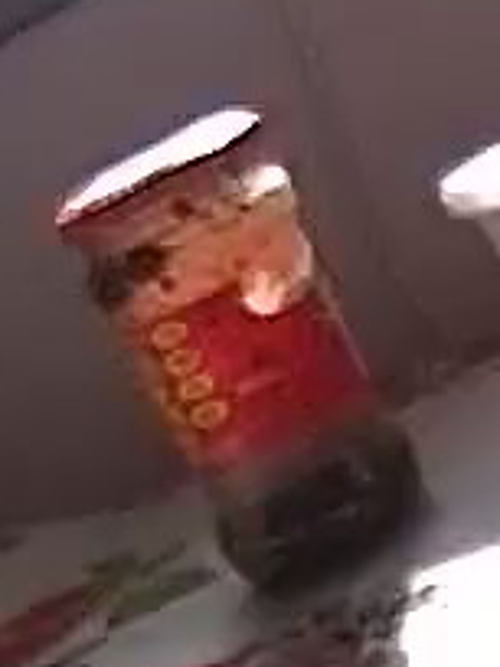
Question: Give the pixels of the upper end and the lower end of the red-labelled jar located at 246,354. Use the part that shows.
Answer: 149,144 and 348,564

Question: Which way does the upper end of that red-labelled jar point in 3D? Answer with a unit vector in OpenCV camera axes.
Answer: [-0.44, -0.88, -0.18]

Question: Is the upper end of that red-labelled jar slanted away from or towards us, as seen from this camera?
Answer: towards

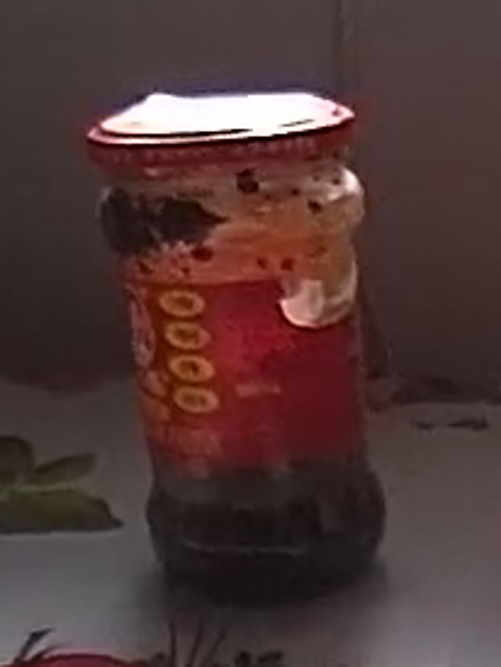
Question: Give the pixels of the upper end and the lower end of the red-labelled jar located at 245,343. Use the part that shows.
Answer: 206,89 and 279,601

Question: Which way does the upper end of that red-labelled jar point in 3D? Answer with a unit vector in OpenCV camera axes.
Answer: [-0.11, -0.95, -0.29]

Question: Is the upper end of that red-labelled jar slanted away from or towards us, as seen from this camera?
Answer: towards

